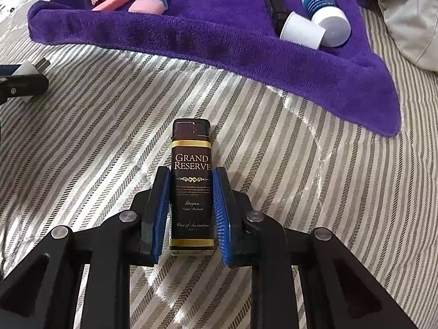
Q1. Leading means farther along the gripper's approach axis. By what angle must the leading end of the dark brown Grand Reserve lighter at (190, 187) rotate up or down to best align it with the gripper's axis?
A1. turn it 42 deg down

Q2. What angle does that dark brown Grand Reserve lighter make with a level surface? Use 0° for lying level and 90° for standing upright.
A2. 2 deg

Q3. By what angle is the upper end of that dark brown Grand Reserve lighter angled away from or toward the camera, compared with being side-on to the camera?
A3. 17 deg away

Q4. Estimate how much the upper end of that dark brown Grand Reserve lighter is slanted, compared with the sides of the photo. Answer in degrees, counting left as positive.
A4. 2

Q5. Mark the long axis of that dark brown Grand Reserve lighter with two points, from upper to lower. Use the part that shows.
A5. (188, 118) and (193, 255)

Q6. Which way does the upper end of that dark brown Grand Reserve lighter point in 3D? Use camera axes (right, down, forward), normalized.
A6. [-0.09, -0.93, 0.35]

